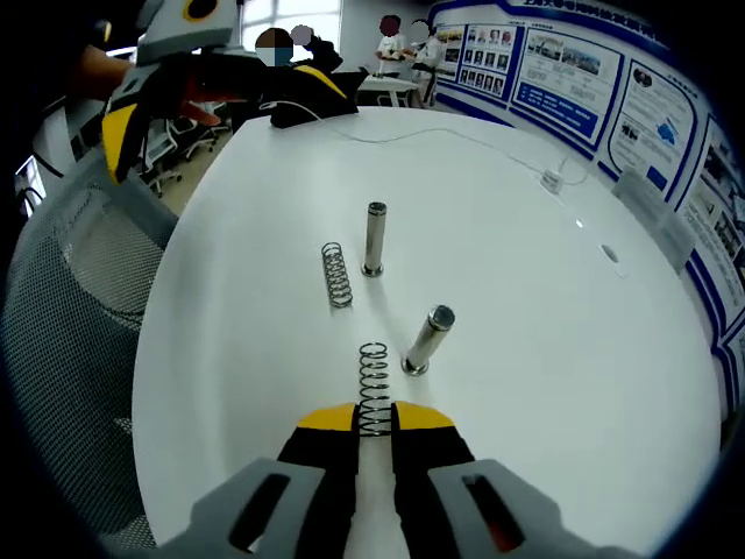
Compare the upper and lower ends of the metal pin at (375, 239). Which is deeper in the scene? lower
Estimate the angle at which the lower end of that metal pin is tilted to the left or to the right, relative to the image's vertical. left by 5°
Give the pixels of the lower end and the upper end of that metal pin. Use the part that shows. (372, 276) and (378, 201)
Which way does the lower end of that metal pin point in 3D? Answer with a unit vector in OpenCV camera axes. x=-0.05, y=0.62, z=0.78
